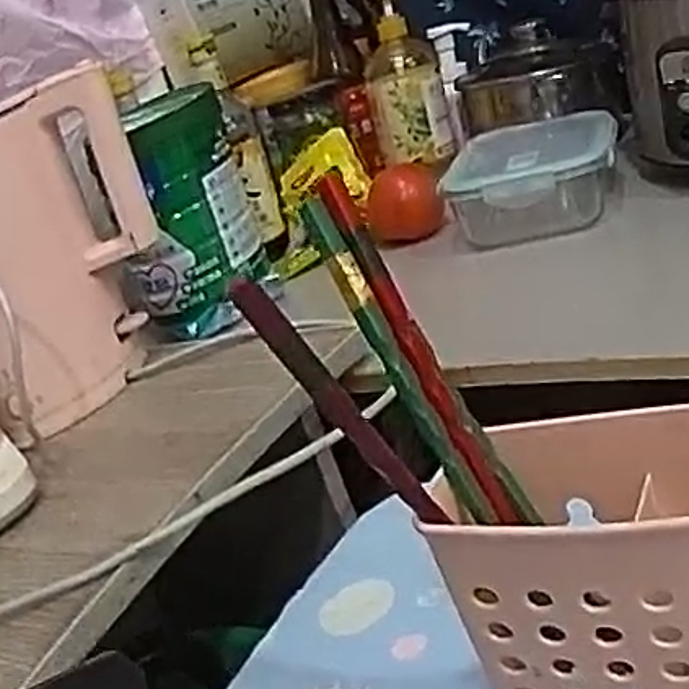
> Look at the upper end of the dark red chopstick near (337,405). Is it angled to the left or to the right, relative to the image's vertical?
Left.
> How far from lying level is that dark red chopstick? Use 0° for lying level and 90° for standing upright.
71 deg.
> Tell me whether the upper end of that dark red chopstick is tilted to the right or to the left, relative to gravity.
Left.
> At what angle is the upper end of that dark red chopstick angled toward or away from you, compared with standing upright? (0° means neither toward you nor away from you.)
9 deg toward.
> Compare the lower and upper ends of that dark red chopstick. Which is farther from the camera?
Lower.
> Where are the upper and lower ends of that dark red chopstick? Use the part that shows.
(236,280) and (443,528)
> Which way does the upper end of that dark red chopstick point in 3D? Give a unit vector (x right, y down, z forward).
(-0.56, -0.69, -0.45)
